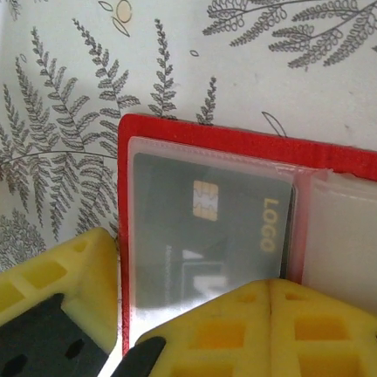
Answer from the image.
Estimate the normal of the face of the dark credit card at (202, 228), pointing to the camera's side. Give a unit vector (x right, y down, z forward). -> x=-0.66, y=0.23, z=-0.71
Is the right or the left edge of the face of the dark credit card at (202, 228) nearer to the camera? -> Right.
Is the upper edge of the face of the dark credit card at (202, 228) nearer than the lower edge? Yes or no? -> Yes.
